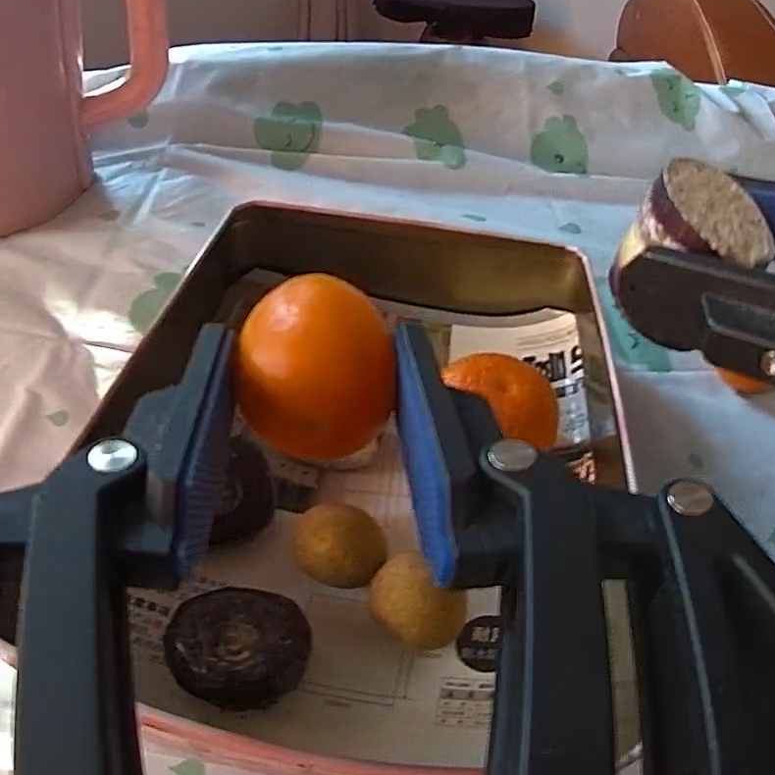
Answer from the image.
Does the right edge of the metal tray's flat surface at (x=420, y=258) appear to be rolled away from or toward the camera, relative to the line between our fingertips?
toward

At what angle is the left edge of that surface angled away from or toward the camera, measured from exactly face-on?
away by 6°

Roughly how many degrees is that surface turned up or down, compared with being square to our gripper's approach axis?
down by 17°

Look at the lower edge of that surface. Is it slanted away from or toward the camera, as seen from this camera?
away

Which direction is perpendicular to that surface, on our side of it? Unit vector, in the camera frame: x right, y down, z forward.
[-0.14, 0.76, -0.64]

